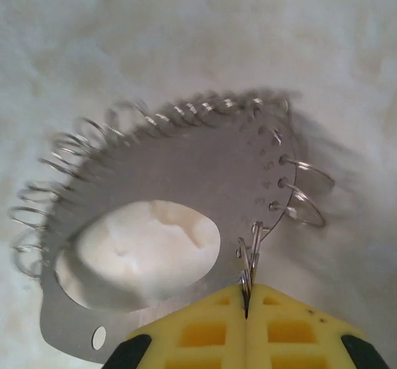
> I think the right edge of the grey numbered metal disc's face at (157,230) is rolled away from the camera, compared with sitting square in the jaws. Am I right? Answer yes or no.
No.
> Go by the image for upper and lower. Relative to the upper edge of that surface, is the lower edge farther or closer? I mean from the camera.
Closer.
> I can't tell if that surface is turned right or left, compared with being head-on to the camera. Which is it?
Left.
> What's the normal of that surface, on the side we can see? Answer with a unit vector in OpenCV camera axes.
x=-0.56, y=-0.25, z=-0.79
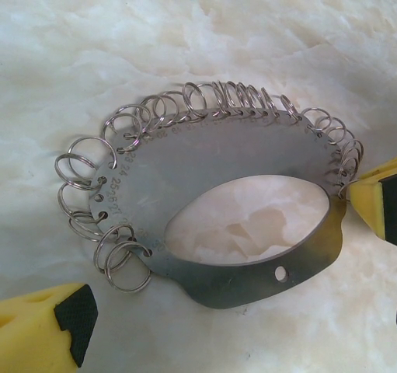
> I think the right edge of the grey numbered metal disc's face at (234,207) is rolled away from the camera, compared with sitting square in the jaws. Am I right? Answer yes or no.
Yes.
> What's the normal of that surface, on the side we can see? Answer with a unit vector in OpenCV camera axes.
x=0.26, y=-0.40, z=-0.88
